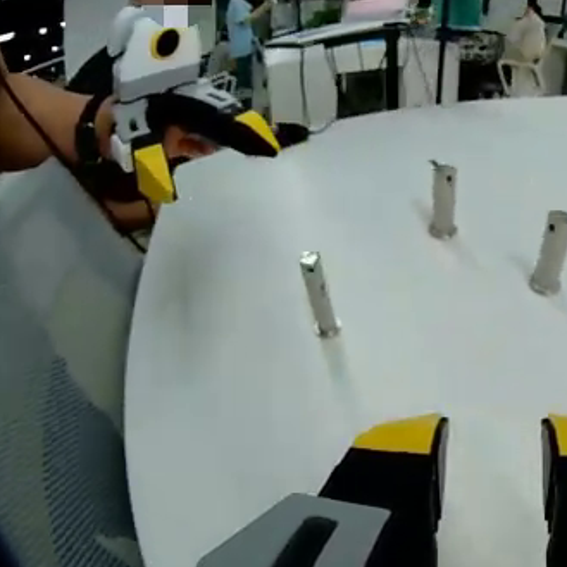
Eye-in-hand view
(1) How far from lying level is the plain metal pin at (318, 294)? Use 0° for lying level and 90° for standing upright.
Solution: 88°
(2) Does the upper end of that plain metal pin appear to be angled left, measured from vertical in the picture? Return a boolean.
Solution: true
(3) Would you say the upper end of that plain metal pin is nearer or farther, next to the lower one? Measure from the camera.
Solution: nearer
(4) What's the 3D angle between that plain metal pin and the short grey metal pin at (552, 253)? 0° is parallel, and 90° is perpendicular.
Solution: 2°
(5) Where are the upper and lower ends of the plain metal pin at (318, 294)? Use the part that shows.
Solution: (308, 251) and (330, 336)
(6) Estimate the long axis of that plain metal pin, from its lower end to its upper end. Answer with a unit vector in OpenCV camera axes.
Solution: x=-0.24, y=-0.73, z=-0.64
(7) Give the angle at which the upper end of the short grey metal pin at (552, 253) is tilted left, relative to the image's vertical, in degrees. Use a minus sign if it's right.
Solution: -14
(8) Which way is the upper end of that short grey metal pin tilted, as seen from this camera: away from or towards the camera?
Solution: towards
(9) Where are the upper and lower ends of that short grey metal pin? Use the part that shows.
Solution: (562, 211) and (542, 294)
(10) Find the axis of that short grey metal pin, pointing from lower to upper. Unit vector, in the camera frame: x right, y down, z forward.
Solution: x=-0.26, y=-0.74, z=-0.62
